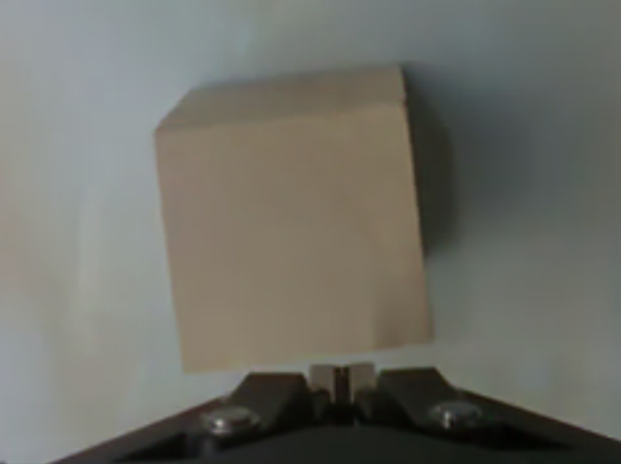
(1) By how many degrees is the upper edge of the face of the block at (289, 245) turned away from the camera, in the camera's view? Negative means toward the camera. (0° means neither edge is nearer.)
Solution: -14
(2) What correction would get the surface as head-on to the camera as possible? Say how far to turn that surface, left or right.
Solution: turn it right by 3 degrees
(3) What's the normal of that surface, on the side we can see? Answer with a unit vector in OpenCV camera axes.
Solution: x=-0.04, y=0.24, z=-0.97
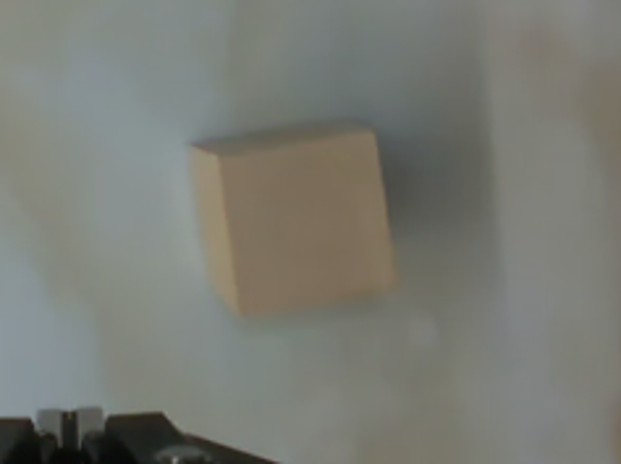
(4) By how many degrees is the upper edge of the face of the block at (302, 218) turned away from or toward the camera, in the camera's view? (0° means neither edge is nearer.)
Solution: toward by 5 degrees
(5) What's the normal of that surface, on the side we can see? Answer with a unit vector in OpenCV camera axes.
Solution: x=0.28, y=0.10, z=-0.95
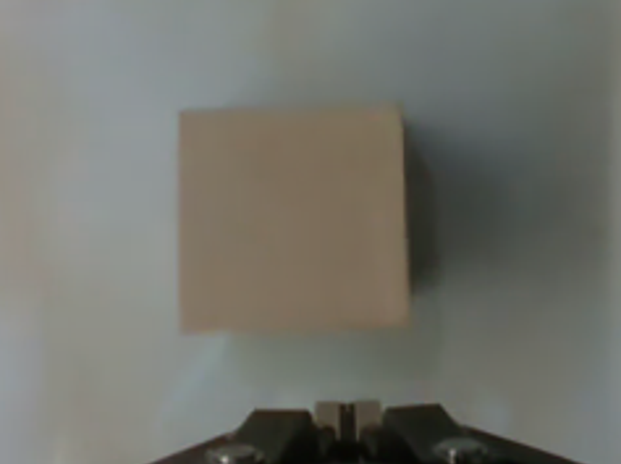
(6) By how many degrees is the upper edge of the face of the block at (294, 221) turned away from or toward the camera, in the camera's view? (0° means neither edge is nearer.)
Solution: 0 degrees
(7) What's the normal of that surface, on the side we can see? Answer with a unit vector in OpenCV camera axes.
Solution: x=-0.02, y=0.01, z=-1.00
